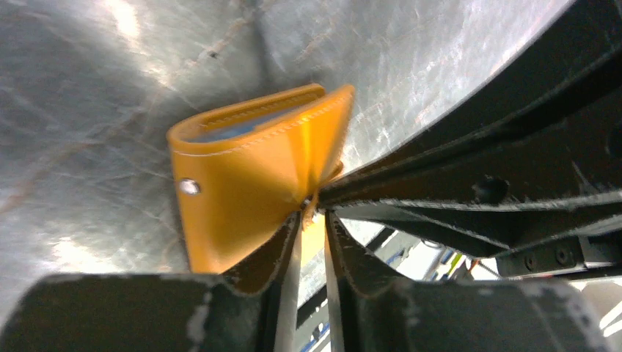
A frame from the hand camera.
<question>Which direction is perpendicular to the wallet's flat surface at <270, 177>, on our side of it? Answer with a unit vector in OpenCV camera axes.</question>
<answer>[0.66, 0.50, -0.57]</answer>
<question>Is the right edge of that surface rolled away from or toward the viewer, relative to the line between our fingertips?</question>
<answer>Away from the viewer.</answer>
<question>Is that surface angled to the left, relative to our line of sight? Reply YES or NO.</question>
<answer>NO</answer>
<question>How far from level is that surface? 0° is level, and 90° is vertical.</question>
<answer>3°.</answer>
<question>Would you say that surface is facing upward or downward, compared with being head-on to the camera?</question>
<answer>Downward.</answer>
